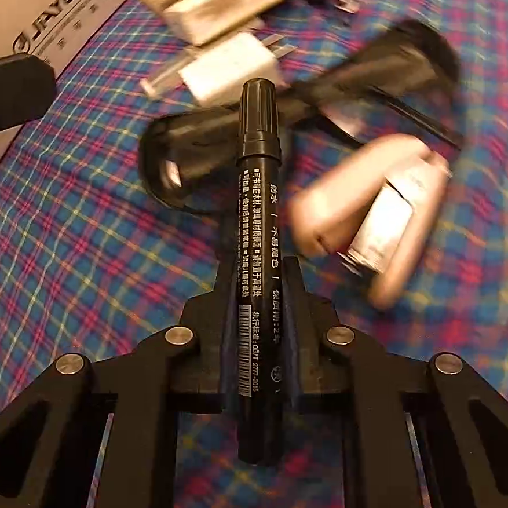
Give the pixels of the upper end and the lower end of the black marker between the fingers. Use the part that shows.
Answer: <259, 79> and <259, 464>
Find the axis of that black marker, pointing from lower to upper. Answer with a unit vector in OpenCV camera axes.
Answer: (0.00, -0.99, 0.16)
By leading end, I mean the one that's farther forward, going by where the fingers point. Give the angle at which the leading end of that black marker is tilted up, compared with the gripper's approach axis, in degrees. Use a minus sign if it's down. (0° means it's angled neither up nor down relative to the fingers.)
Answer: 54
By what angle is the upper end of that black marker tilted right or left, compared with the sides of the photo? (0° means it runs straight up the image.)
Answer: 0 degrees
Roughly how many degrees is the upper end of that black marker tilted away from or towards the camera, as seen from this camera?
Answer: 8 degrees away
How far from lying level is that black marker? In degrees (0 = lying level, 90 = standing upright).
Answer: 8 degrees
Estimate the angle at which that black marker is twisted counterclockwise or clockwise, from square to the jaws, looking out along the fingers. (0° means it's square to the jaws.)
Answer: 0 degrees
